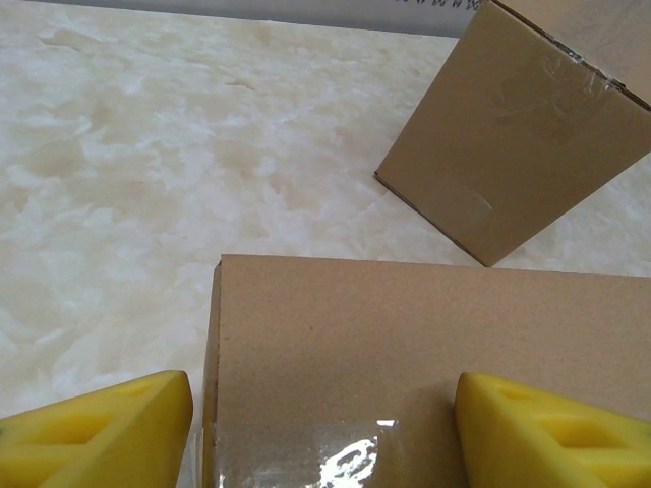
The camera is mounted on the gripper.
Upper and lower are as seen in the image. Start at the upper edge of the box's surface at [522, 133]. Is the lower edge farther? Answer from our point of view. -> Yes.
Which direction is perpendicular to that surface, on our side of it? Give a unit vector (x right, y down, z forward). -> [-0.59, 0.56, -0.58]
